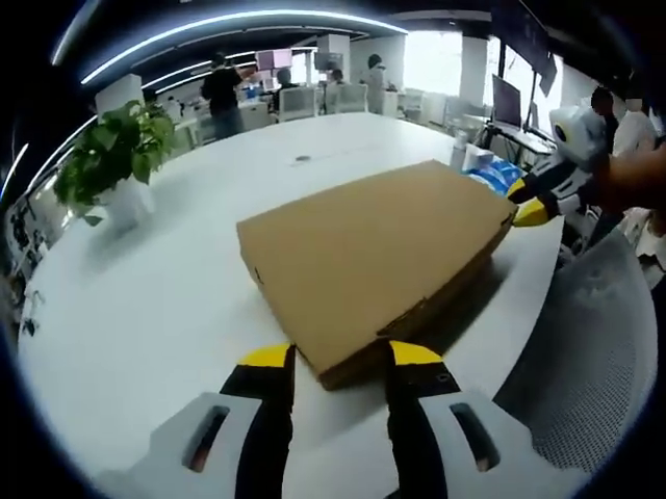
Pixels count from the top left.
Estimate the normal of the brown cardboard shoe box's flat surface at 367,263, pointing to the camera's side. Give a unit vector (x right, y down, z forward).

x=-0.01, y=-0.70, z=-0.71

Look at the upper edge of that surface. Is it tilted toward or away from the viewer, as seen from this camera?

Away from the viewer.

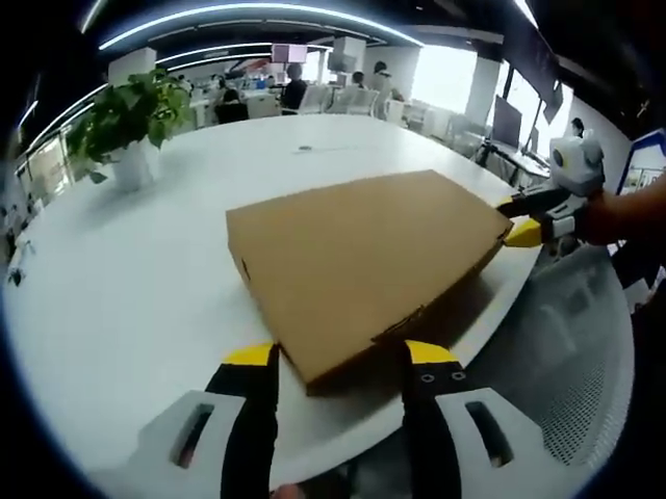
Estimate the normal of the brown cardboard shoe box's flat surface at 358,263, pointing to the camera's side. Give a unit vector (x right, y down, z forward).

x=0.10, y=-0.72, z=-0.69

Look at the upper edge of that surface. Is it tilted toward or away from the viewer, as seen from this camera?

Away from the viewer.

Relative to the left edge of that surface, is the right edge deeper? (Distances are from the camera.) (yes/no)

Yes.

